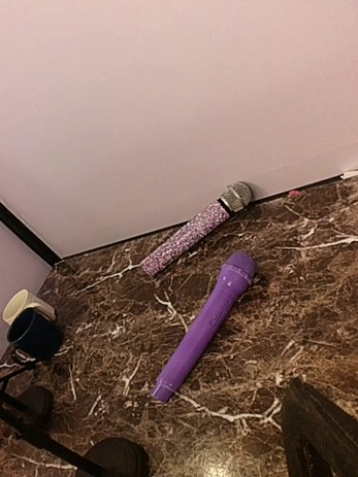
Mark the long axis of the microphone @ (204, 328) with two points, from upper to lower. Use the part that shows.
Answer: (248, 255) and (155, 398)
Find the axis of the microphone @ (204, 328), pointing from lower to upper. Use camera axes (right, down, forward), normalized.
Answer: [0.54, -0.79, 0.29]
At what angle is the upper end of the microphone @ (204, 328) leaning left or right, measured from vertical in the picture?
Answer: Right by 33°
